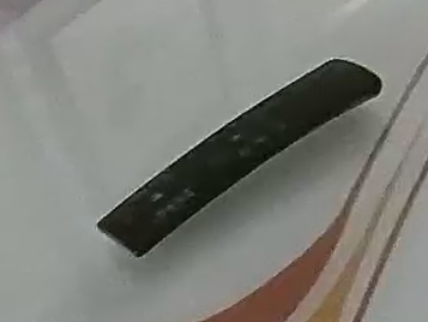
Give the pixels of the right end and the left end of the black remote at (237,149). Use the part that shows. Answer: (369,62) and (109,244)
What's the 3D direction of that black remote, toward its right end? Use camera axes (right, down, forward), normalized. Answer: x=0.72, y=-0.54, z=0.44
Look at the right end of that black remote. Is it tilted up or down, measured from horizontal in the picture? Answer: up
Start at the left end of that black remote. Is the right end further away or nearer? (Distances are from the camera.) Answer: further away
